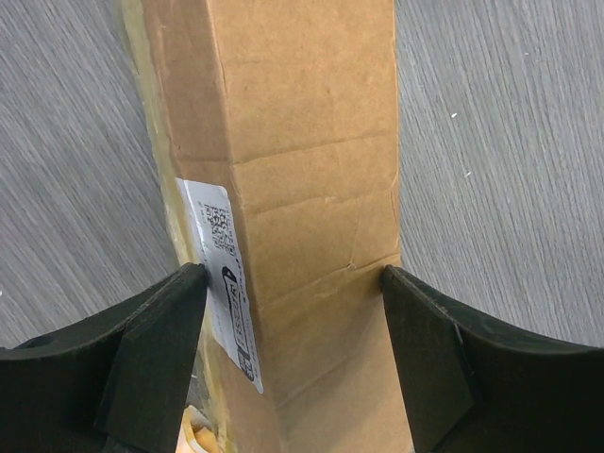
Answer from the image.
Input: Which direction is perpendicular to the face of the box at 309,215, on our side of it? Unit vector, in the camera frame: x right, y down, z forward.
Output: [0.53, 0.18, -0.83]
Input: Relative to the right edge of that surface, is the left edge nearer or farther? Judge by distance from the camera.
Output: nearer
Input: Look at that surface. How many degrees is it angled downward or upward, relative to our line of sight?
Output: 11° down
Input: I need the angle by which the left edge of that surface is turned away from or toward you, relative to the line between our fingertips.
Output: 32° toward
